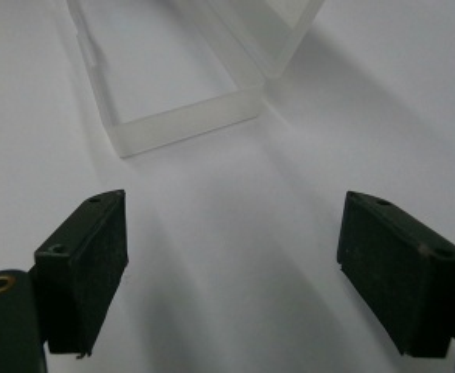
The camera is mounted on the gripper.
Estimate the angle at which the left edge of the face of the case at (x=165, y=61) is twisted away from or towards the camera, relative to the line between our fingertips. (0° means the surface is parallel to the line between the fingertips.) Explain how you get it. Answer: Normal (right, down, forward): x=0.01, y=-0.55, z=-0.84
Line between the fingertips: x=1.00, y=0.01, z=0.09
Result: 4° away.
